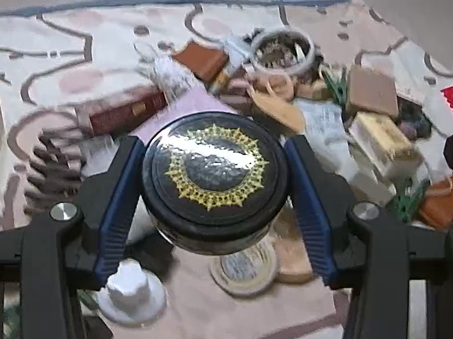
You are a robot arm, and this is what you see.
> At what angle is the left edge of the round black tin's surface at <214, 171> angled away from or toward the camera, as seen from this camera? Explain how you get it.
Normal (right, down, forward): [0.05, -0.51, -0.86]
Result: 2° toward
